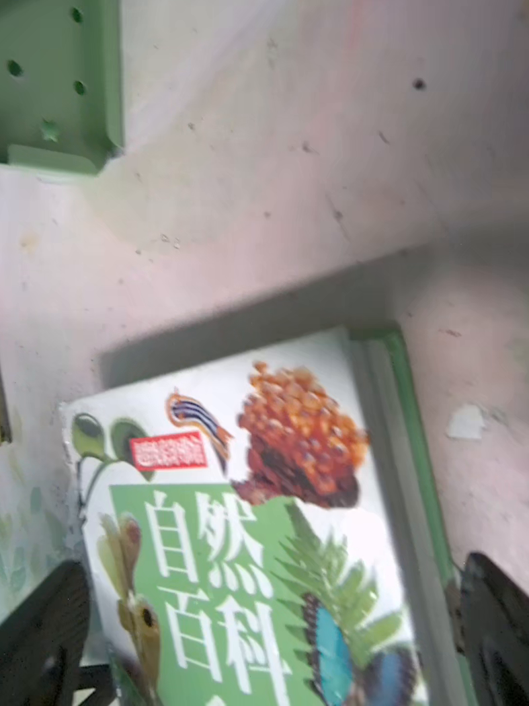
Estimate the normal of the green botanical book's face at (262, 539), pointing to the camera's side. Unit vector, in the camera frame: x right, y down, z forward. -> x=-0.62, y=0.17, z=-0.77
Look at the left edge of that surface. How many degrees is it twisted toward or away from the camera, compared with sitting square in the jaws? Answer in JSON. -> {"direction": "away", "degrees": 39}
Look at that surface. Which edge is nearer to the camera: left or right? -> The right edge
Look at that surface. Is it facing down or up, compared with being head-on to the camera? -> Down
